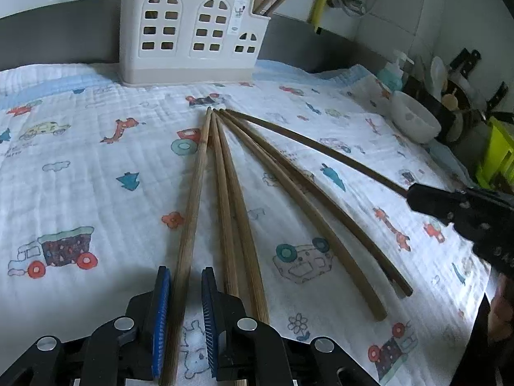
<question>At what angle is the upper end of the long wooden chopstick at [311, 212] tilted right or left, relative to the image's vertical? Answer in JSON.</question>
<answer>{"direction": "left", "degrees": 39}</answer>
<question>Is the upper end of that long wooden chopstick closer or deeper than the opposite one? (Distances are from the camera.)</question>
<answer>deeper</answer>
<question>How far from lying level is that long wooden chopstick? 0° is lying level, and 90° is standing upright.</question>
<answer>0 degrees</answer>
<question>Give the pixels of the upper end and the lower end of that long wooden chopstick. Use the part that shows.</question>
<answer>[222, 115] and [384, 318]</answer>
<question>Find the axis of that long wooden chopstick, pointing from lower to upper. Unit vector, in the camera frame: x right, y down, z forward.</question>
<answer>(-0.55, -0.69, 0.46)</answer>
